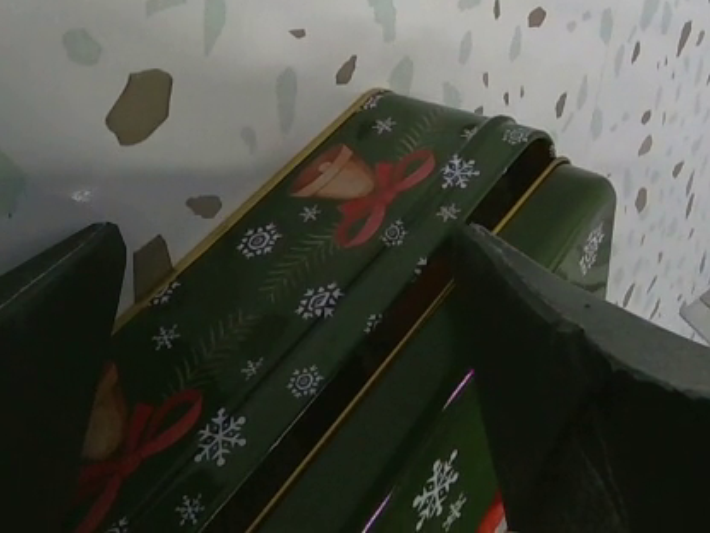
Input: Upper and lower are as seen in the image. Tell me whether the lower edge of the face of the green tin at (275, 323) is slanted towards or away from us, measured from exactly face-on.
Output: towards us
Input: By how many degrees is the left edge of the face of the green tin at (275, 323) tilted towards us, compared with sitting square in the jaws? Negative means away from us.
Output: -17
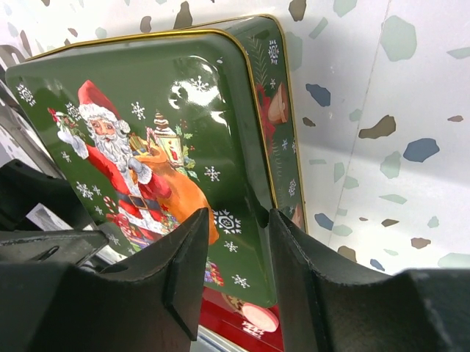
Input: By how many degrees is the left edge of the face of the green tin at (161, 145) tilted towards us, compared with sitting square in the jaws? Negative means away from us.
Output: -27
